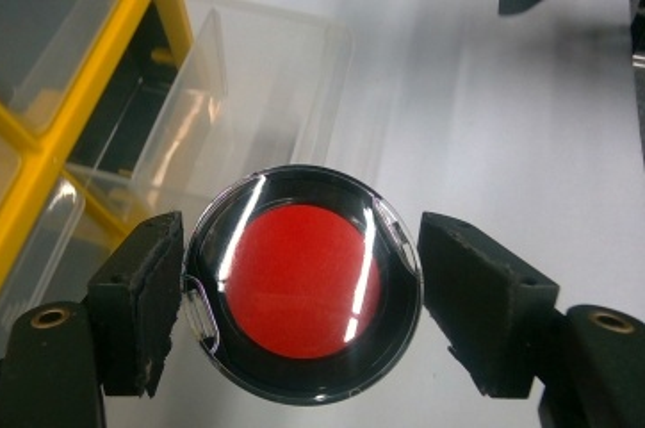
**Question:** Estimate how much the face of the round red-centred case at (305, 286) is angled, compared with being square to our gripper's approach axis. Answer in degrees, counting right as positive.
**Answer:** -2

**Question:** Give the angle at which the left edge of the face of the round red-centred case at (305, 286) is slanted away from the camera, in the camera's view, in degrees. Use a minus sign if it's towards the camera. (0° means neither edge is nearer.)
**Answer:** -4

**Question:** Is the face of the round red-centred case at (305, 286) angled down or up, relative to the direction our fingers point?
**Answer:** Up

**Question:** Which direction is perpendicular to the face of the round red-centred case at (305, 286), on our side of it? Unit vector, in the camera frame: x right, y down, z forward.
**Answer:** (0.11, -0.21, -0.97)

